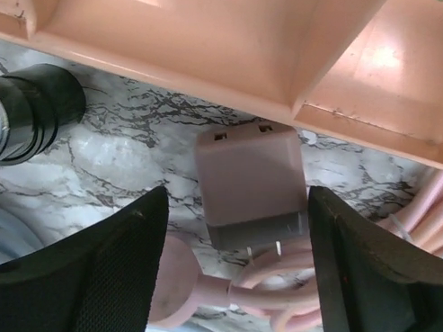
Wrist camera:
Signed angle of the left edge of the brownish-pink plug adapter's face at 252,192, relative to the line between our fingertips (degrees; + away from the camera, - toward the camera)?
-3

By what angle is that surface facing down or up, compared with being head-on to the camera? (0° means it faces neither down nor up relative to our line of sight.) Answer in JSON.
{"direction": "down", "degrees": 21}

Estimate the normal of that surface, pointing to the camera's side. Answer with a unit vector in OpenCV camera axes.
x=-0.02, y=0.29, z=-0.96

